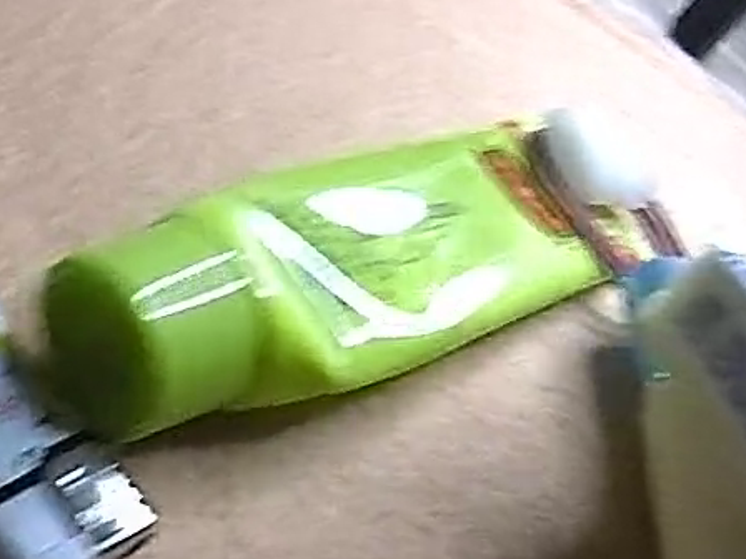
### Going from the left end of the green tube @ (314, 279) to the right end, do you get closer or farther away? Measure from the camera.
farther away

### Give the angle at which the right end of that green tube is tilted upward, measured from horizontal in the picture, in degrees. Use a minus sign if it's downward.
18

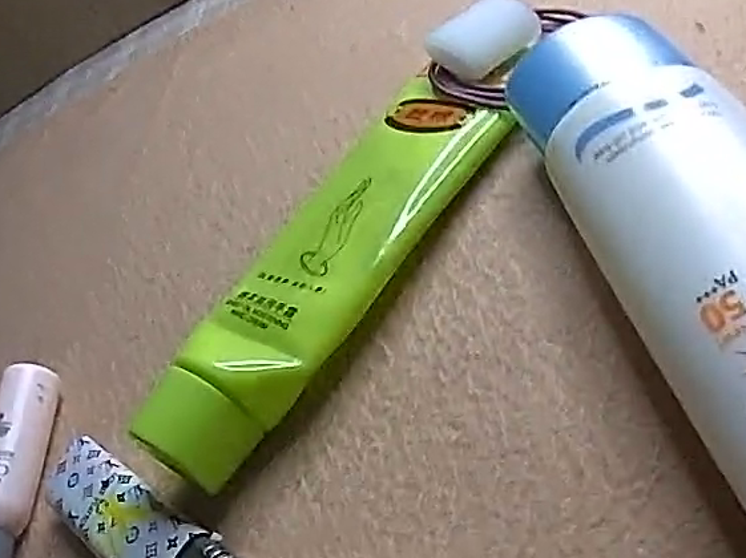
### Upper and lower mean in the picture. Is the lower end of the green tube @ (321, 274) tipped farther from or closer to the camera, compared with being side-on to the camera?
closer

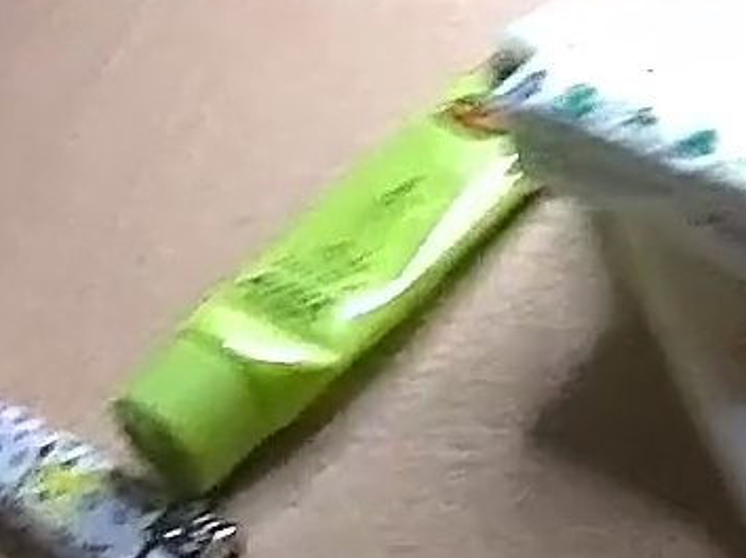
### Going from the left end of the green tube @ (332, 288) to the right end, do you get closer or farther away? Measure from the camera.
farther away

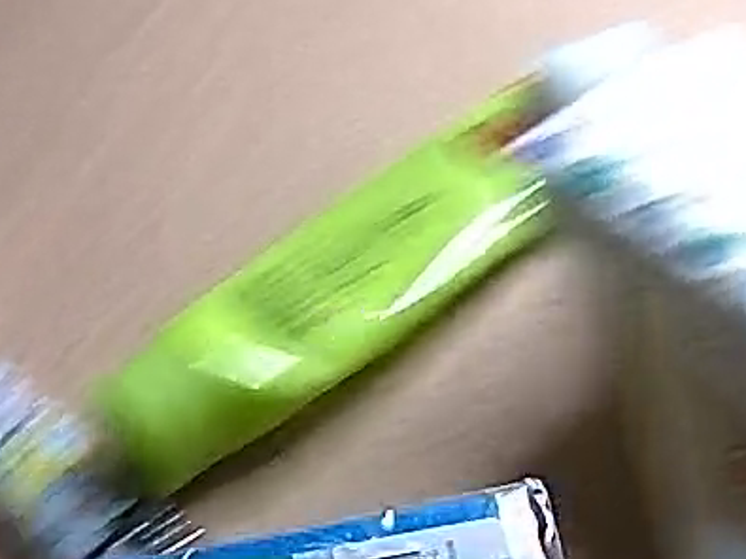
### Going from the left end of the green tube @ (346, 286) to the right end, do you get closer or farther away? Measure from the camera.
farther away

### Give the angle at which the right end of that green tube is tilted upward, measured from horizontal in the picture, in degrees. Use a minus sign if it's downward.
37

